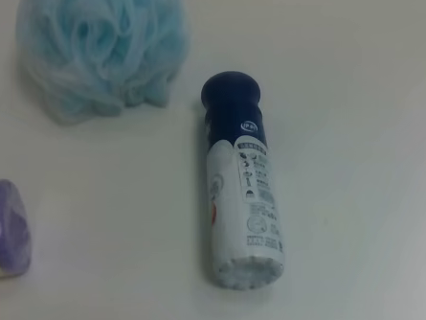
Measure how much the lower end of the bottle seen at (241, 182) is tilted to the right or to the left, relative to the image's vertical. right by 7°
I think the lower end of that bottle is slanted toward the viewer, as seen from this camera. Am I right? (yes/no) yes
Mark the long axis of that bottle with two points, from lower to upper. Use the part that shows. (255, 288) and (227, 72)
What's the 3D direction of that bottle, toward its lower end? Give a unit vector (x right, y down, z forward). [0.07, 0.76, -0.65]
